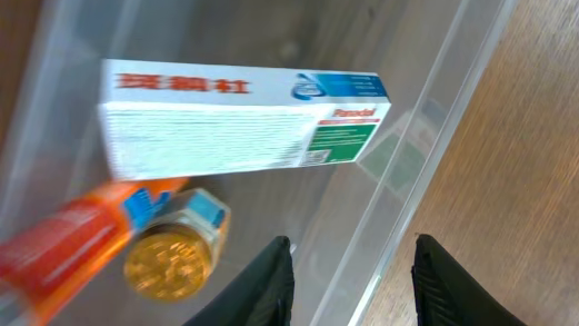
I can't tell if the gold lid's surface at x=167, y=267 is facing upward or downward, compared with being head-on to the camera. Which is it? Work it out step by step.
Normal (right, down, forward): x=-0.07, y=0.33, z=-0.94
Result: downward
